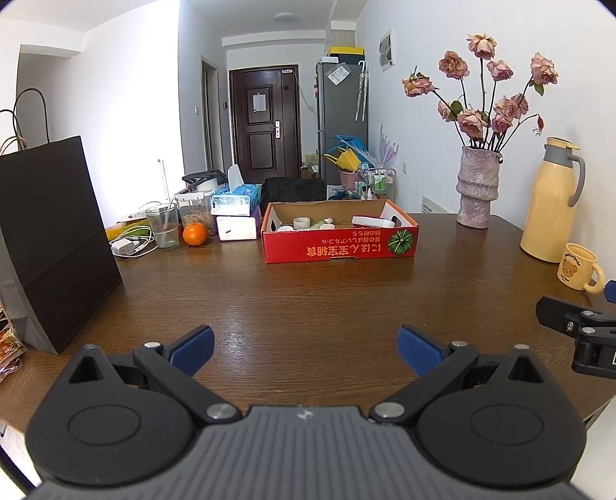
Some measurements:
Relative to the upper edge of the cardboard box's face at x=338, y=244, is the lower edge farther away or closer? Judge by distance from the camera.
farther away

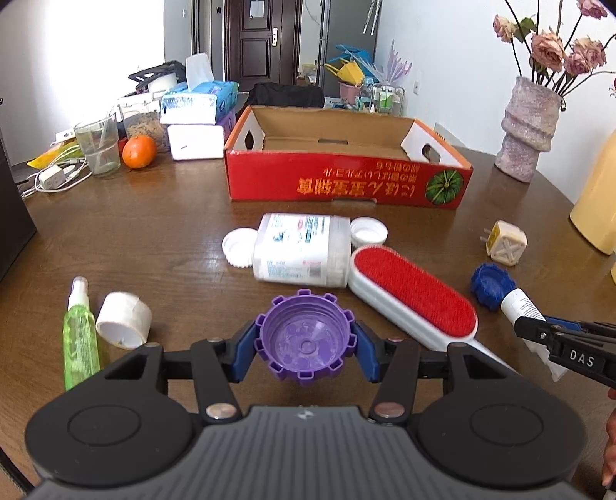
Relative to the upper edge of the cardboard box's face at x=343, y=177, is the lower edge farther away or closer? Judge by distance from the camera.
farther away

